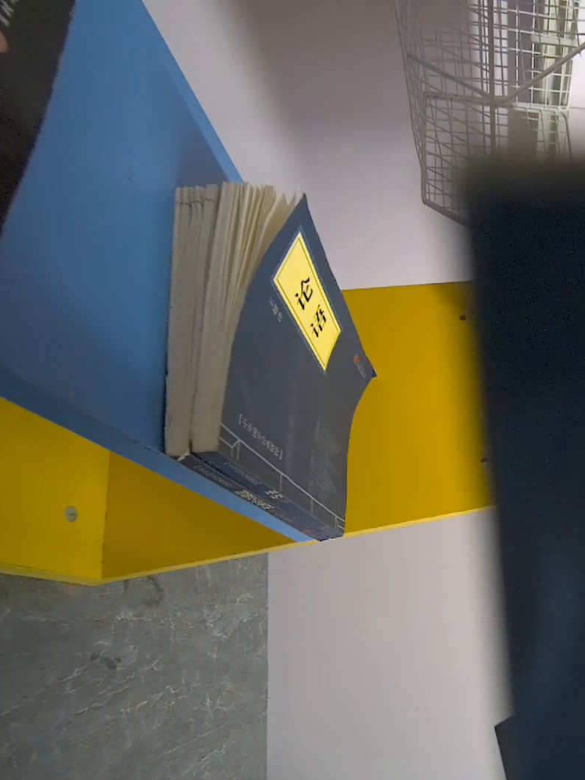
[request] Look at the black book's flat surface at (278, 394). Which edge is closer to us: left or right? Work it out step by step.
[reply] Normal (right, down, forward): [0.93, 0.03, -0.36]
Result: Left
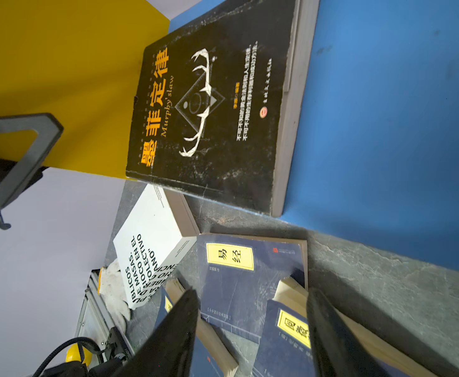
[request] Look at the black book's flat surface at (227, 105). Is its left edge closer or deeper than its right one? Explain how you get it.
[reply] Normal (right, down, forward): [-0.69, -0.06, -0.72]
Result: Deeper
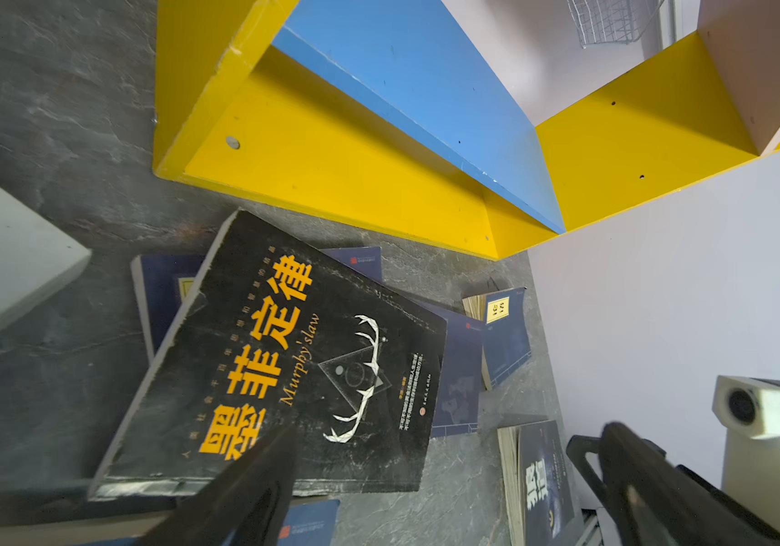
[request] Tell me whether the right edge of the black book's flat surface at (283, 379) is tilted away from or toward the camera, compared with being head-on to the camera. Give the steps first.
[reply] Normal (right, down, forward): [0.65, -0.19, -0.74]
Result: Away
